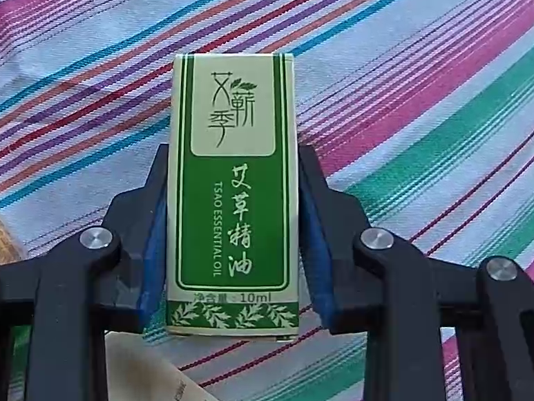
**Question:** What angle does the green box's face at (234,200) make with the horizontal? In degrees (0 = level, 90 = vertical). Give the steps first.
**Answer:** Normal (right, down, forward): [-0.01, -0.08, -1.00]
Up: [0.08, -0.01, -1.00]
Result: 6°

